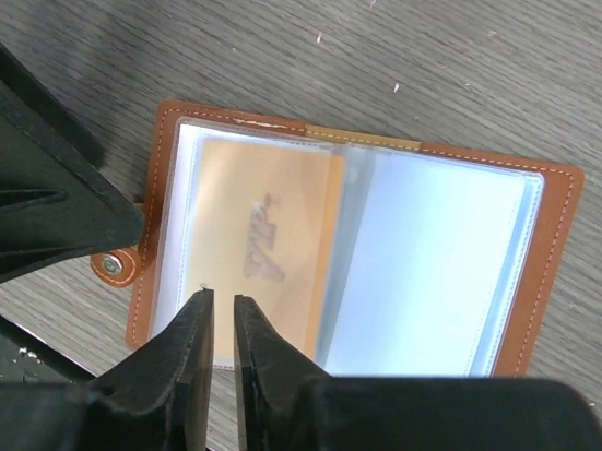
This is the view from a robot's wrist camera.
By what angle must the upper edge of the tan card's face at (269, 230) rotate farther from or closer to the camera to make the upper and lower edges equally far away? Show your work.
Normal (right, down, forward): (-0.01, 0.10, -0.99)
Result: turn it 7 degrees farther from the camera
